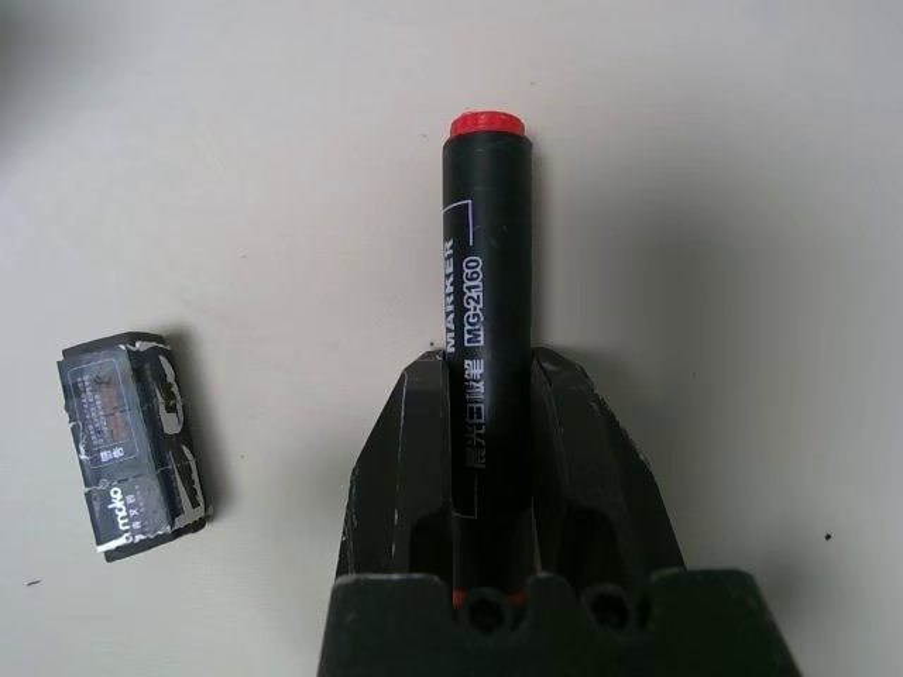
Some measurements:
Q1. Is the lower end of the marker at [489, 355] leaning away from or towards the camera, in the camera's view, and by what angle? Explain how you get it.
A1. Ends: lower [493, 605]; upper [483, 111]
Axis, upper to lower (right, down, forward): x=0.02, y=1.00, z=0.01
Result: away from the camera by 3°

